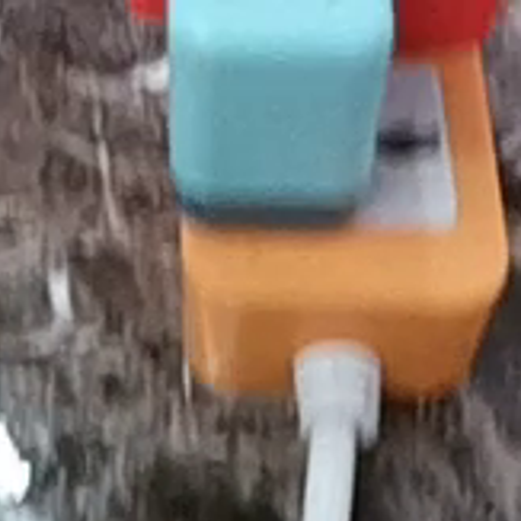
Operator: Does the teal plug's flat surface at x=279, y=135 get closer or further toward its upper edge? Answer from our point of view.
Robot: closer
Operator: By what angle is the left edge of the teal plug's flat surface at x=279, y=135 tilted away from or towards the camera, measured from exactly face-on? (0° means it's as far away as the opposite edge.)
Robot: towards by 7 degrees
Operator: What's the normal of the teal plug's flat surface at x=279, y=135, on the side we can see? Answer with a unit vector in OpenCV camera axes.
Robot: (0.06, 0.86, -0.51)
